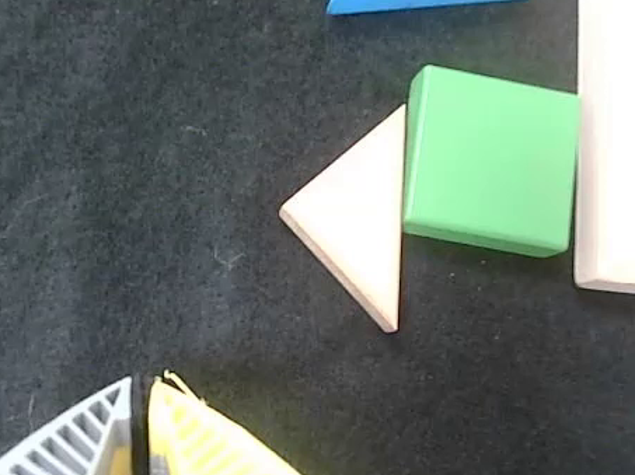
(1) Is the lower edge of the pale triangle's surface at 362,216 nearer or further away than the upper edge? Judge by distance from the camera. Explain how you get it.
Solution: Normal (right, down, forward): x=0.23, y=-0.17, z=-0.96
Result: nearer
